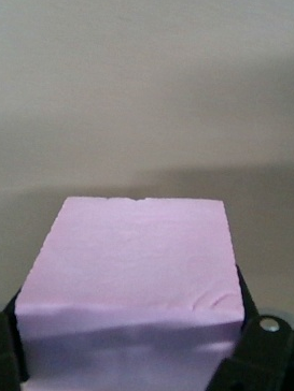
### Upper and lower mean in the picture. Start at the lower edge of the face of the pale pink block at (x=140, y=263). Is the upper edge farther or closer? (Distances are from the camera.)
farther

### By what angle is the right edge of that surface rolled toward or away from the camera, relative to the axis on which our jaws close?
2 degrees away

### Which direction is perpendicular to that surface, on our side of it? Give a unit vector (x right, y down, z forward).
x=0.01, y=-0.87, z=-0.49

